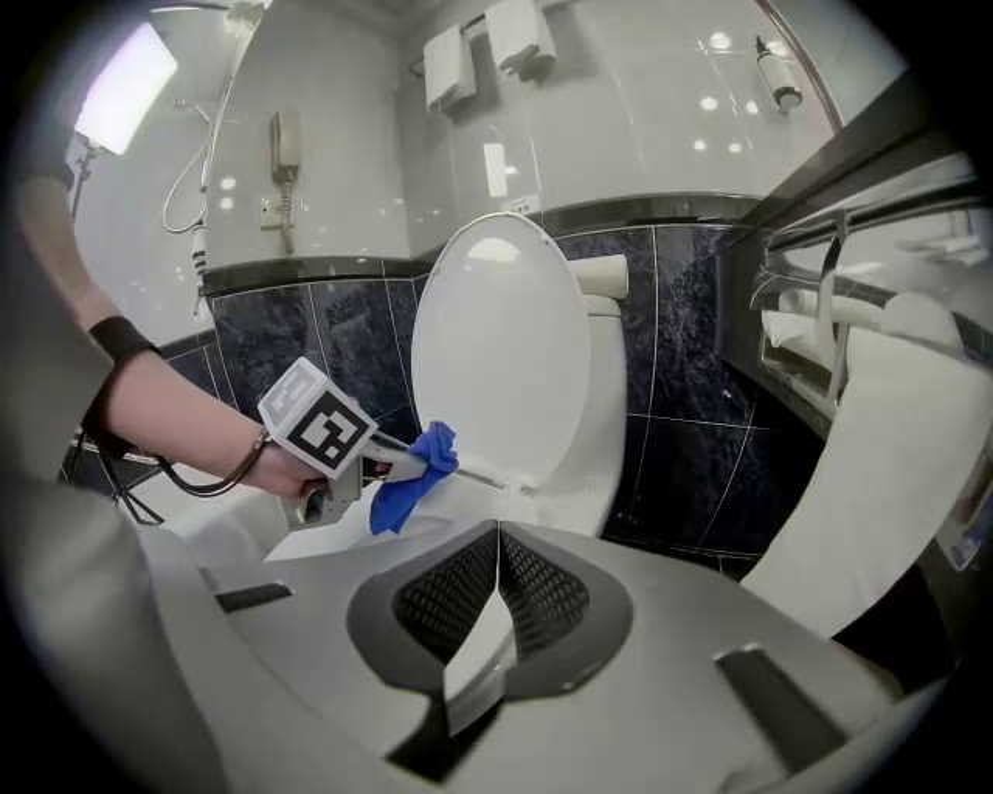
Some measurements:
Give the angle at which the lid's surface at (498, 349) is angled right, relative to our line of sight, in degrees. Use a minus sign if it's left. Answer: -34
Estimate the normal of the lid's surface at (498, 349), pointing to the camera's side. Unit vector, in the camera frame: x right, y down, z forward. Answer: x=-0.57, y=0.09, z=-0.82
